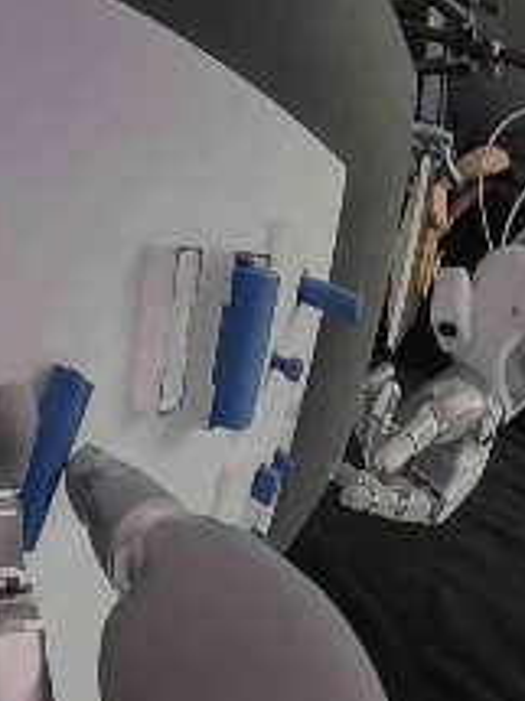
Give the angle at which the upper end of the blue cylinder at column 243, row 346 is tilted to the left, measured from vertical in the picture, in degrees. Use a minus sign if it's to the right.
-11
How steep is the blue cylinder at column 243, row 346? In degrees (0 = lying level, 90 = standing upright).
3 deg
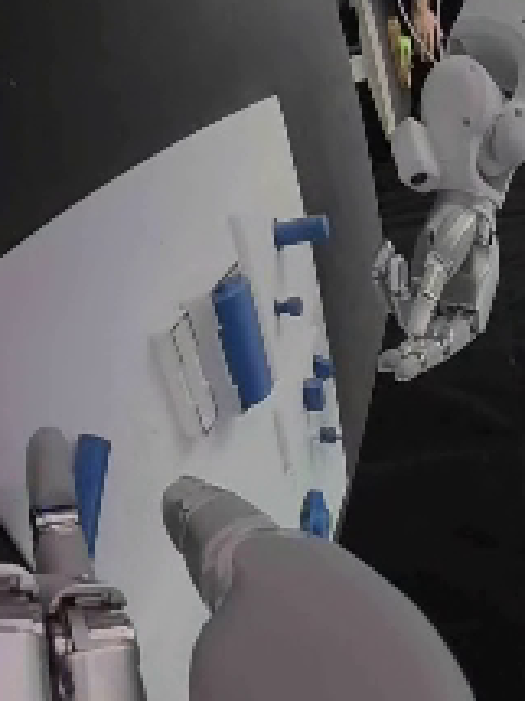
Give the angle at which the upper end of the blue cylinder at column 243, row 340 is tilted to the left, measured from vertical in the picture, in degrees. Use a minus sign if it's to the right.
14
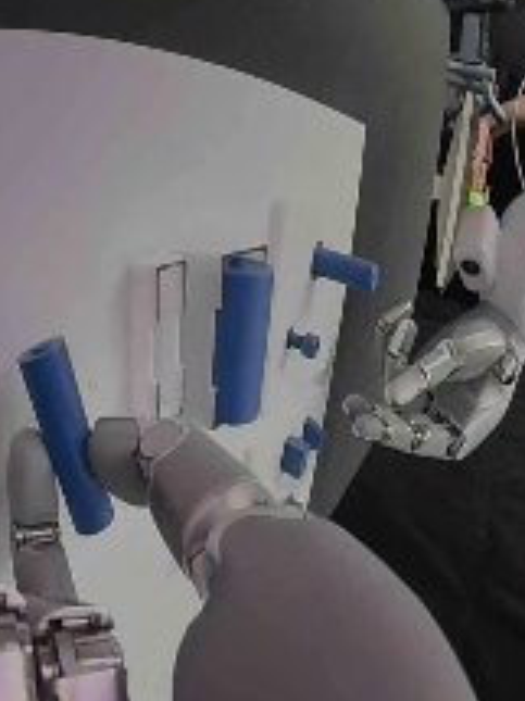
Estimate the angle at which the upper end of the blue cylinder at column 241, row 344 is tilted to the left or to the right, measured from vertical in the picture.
4 deg to the right
